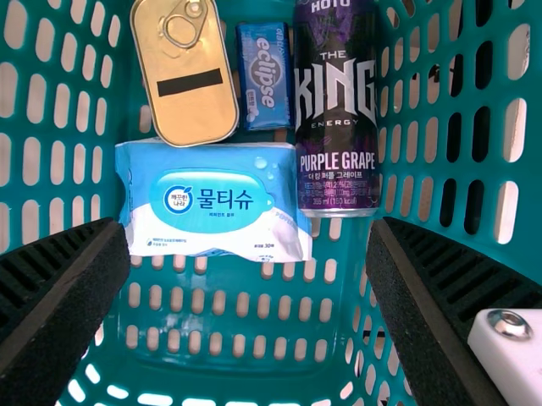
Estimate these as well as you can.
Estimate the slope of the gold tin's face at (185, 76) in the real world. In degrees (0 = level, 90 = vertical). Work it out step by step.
Normal (right, down, forward): x=0.05, y=0.09, z=-0.99
Up: x=0.05, y=0.11, z=-0.99
Result: 1°
